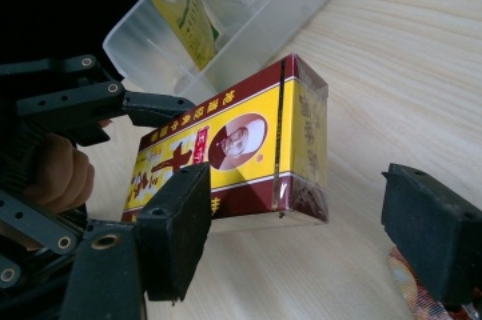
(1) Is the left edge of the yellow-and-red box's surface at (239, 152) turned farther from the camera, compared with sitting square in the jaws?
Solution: Yes.
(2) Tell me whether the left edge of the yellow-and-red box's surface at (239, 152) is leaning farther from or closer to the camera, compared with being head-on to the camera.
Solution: Farther.
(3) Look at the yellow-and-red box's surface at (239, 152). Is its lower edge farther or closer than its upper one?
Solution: Closer.
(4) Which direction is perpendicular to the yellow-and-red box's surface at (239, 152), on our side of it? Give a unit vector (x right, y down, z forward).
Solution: x=-0.69, y=-0.29, z=-0.66
